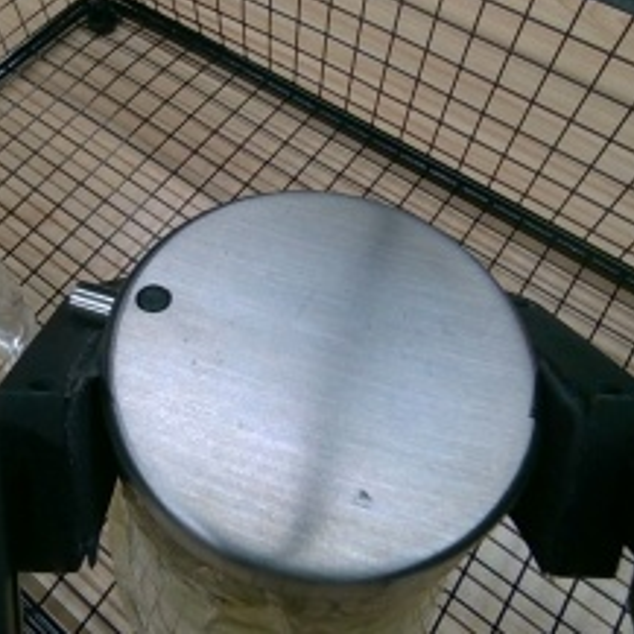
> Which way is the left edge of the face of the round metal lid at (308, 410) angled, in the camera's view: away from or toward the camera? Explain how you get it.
Normal (right, down, forward): x=0.15, y=-0.54, z=-0.83
Result: toward the camera
